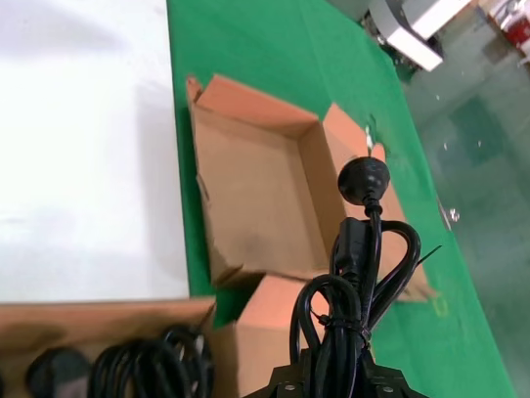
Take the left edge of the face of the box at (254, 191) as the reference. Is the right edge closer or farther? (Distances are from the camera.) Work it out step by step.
Normal (right, down, forward): (0.57, -0.46, -0.68)
Result: Farther

